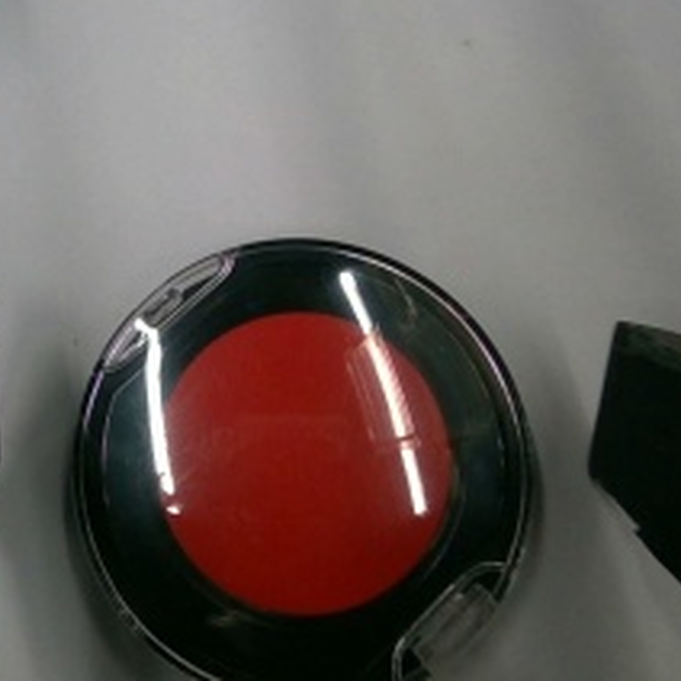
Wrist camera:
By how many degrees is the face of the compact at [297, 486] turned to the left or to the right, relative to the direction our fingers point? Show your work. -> Normal (right, down, forward): x=0.14, y=-0.19, z=-0.97
Fingers: x=-0.16, y=-0.37, z=0.92
Result: left by 2 degrees
